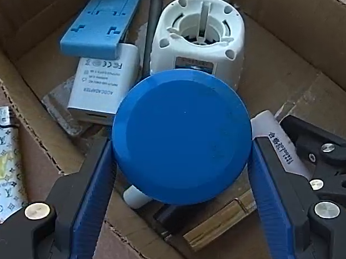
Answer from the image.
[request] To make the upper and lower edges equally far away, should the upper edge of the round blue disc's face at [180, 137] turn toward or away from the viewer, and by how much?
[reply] Turn it 1° toward the viewer
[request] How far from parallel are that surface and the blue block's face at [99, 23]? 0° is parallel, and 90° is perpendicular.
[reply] 40°
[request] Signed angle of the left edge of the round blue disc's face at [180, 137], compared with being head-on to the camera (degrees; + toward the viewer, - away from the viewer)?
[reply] 0
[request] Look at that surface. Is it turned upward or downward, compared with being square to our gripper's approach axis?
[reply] Upward
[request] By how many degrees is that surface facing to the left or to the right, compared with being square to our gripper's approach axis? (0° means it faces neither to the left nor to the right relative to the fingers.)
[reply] 0°
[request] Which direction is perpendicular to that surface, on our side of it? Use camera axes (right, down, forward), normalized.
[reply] [-0.02, -0.04, -1.00]
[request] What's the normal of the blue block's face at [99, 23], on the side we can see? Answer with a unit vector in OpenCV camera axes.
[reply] [0.01, -0.67, -0.74]
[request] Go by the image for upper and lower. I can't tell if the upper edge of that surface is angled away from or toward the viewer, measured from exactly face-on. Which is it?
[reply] Away from the viewer
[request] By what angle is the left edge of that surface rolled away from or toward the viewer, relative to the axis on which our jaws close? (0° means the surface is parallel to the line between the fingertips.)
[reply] 1° toward the viewer
